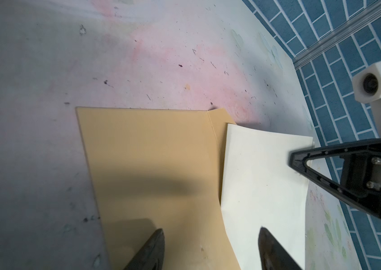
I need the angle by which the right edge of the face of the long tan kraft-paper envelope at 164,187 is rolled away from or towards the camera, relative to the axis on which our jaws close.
Away by 39 degrees.

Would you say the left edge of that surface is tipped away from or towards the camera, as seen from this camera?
Towards.

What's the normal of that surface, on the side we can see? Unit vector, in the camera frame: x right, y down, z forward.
(0.55, -0.36, -0.76)

